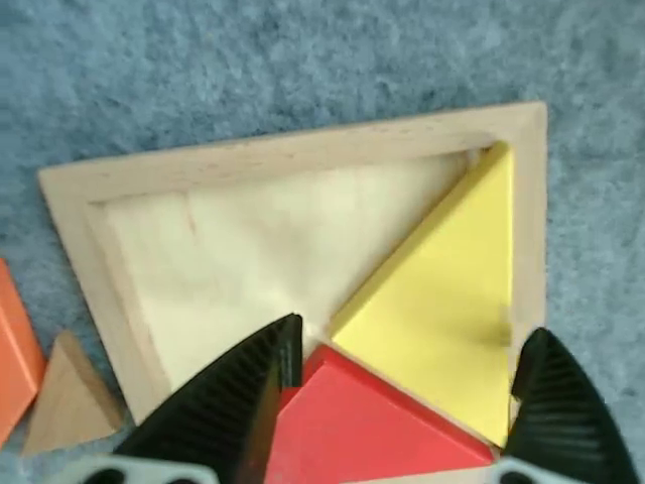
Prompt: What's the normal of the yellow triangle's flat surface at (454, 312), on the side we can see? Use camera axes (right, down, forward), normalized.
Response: [0.01, 0.34, -0.94]

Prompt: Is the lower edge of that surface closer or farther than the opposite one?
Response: farther

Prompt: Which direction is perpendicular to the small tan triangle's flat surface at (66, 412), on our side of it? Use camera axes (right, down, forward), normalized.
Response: [0.02, 0.33, -0.94]

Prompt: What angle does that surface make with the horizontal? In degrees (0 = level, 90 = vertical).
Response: 1°

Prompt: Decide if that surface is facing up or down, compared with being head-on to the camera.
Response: down

